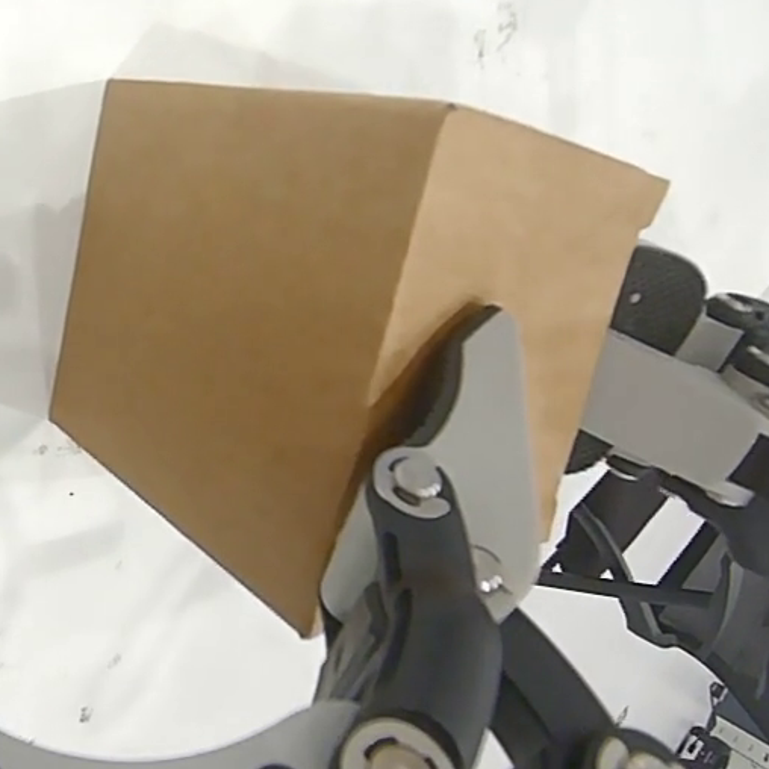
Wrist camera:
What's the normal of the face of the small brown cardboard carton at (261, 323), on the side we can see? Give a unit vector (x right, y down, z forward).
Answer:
(-0.50, 0.09, -0.86)
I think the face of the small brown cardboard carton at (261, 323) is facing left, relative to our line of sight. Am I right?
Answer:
yes
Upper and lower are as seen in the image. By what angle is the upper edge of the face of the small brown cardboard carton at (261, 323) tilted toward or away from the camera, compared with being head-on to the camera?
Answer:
2° toward
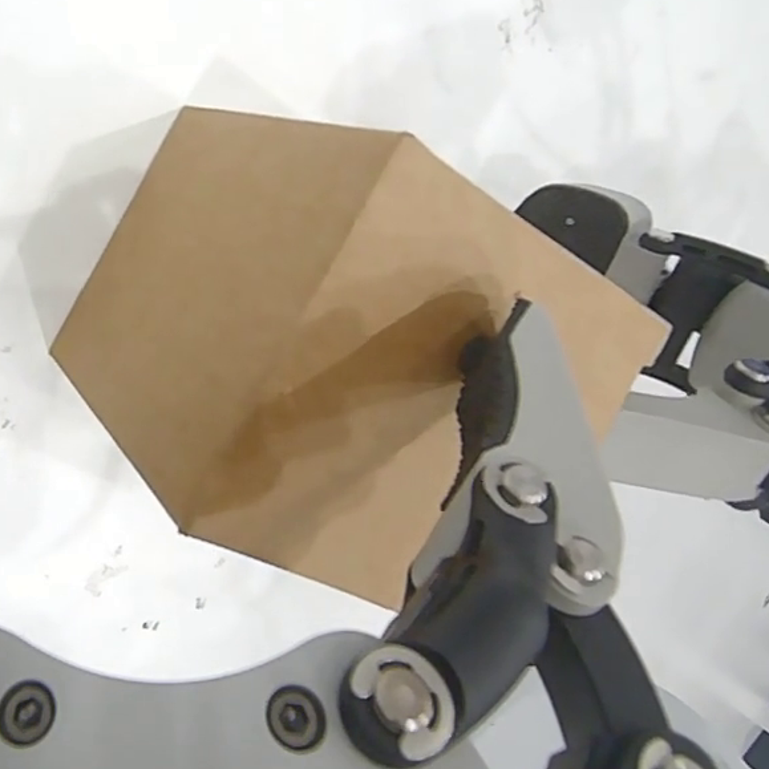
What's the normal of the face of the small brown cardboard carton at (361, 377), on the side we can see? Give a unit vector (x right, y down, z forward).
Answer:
(0.59, 0.36, -0.72)
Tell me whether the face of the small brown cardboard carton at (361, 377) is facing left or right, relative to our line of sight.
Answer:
right
